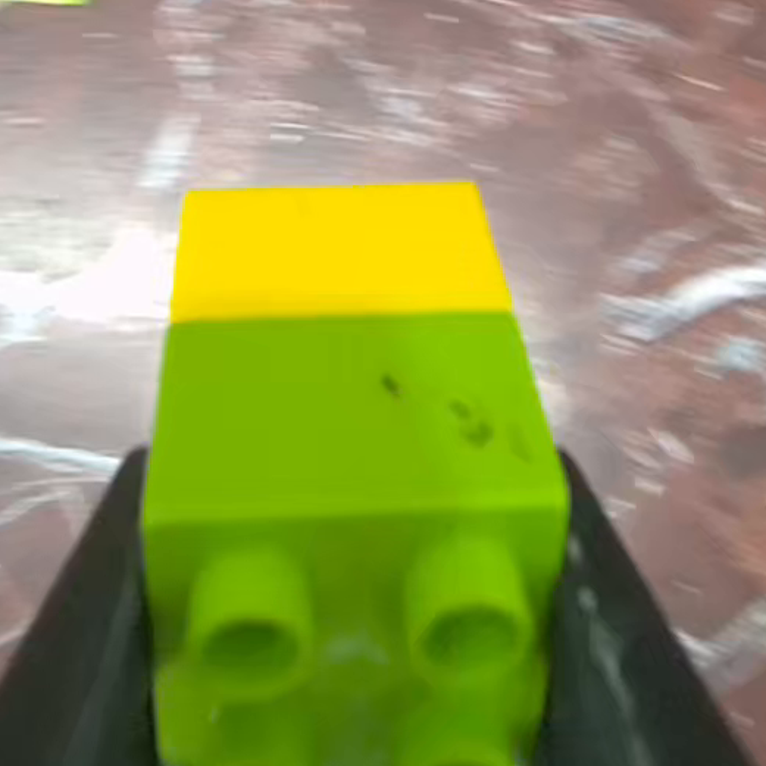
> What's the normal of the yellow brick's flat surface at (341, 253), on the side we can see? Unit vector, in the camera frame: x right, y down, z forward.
x=0.01, y=-0.71, z=-0.70
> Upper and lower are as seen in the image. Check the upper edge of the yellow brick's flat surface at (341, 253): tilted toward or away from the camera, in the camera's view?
away
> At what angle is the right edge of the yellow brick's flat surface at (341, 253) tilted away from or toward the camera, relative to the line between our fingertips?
toward by 1°
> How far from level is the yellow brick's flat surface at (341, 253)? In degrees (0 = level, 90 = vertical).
73°
